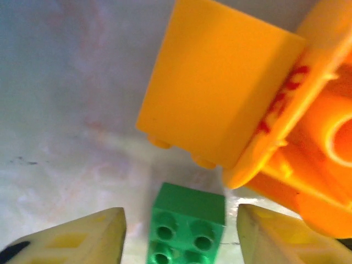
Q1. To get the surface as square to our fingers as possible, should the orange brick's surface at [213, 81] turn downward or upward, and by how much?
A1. turn it downward by 4°

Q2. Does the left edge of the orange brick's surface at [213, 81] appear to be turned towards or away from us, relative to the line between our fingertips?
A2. away from us

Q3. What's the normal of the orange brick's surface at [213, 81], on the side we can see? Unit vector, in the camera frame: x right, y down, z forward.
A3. x=-0.23, y=0.34, z=-0.91

